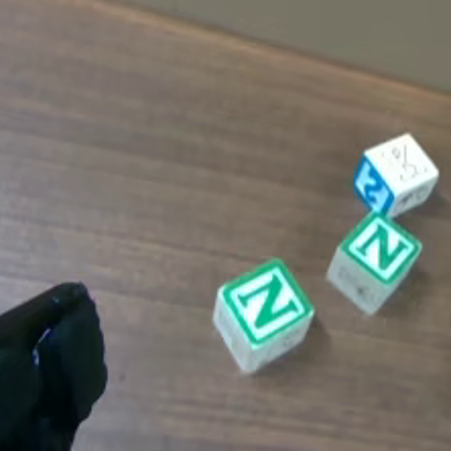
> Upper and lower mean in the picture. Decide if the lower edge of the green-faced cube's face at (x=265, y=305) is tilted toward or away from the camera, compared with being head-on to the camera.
toward the camera
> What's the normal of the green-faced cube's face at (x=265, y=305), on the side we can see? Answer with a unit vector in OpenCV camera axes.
[0.08, -0.45, -0.89]
